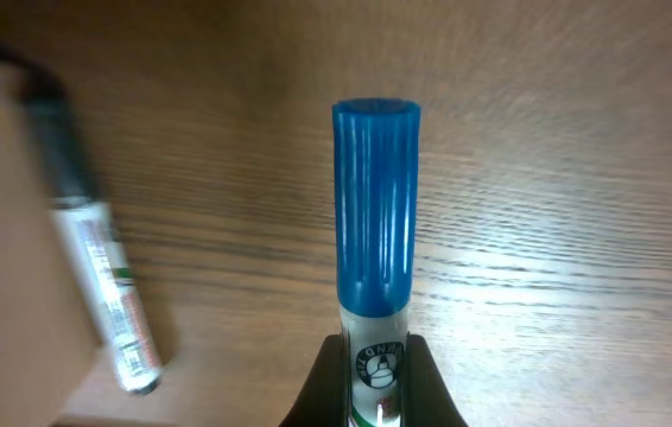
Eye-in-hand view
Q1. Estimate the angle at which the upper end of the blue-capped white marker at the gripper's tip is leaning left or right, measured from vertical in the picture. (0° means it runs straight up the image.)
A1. Right by 2 degrees.

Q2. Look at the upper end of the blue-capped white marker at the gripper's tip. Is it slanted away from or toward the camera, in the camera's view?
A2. Toward the camera.

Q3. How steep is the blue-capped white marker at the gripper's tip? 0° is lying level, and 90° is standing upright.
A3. 8 degrees.

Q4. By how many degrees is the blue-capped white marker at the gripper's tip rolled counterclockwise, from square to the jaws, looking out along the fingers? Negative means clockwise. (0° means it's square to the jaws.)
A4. -1

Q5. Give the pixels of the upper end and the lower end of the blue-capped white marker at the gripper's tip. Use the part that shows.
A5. <378, 98> and <369, 426>

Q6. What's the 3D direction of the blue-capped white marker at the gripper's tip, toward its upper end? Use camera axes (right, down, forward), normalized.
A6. x=-0.01, y=-0.94, z=-0.34

